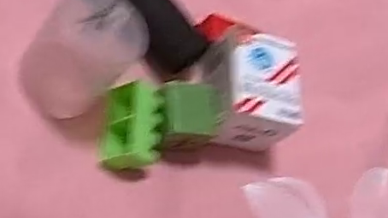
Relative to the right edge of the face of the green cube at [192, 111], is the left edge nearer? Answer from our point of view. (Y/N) Y
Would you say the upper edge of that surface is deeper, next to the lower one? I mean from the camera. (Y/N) Y
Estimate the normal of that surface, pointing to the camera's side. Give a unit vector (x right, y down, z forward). (0.47, -0.36, -0.81)
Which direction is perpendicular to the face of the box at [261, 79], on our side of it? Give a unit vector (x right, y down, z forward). (0.44, -0.38, -0.81)
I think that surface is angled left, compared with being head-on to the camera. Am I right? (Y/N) N
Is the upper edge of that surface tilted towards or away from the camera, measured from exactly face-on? away from the camera
